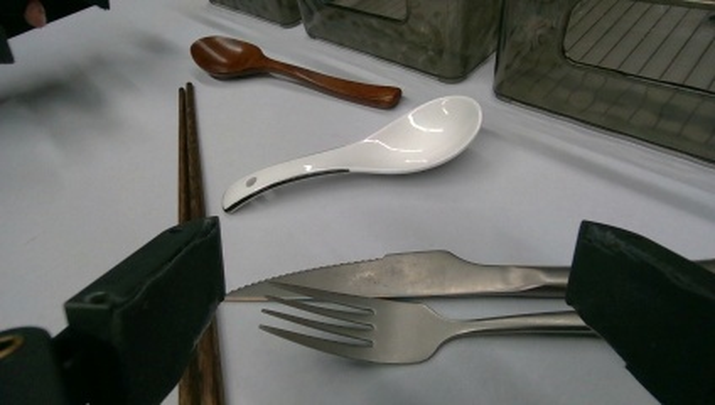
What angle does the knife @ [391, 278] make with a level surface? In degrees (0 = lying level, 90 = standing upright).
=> 1°
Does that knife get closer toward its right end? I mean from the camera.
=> yes
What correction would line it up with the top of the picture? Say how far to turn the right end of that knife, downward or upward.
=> turn it 1° down
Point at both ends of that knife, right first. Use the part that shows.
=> [569, 274] and [226, 282]
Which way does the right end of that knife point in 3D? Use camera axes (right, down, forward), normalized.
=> [0.98, -0.06, -0.20]
